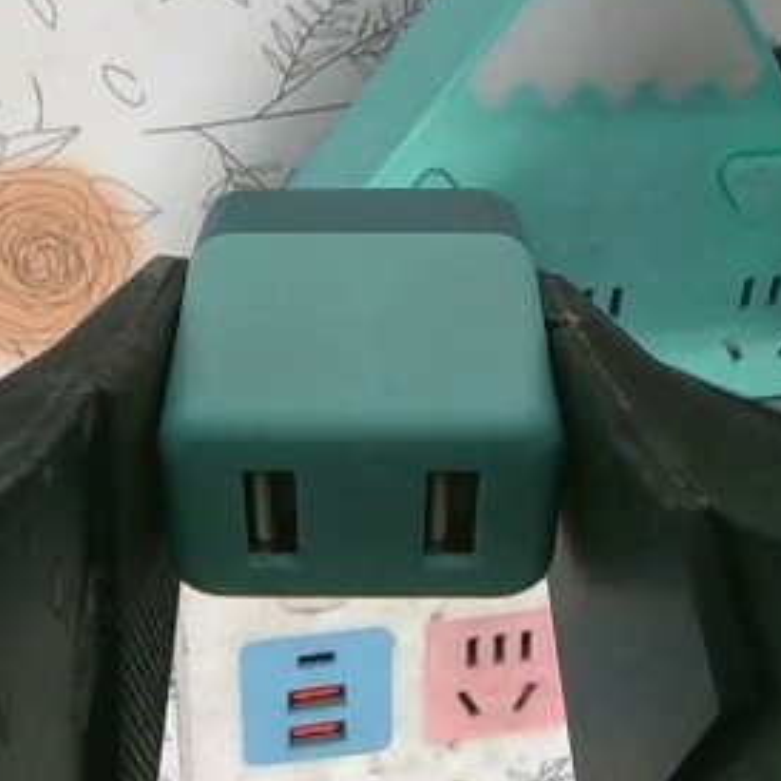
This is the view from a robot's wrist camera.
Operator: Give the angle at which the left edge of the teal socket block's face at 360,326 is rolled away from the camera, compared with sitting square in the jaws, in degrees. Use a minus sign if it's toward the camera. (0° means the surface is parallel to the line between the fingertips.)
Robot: 0
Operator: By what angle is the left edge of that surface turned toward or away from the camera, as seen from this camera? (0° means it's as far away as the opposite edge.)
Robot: away by 1°
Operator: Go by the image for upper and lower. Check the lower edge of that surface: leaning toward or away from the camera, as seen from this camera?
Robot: toward
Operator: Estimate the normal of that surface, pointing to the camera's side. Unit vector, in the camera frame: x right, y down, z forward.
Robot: x=0.00, y=-0.67, z=-0.74
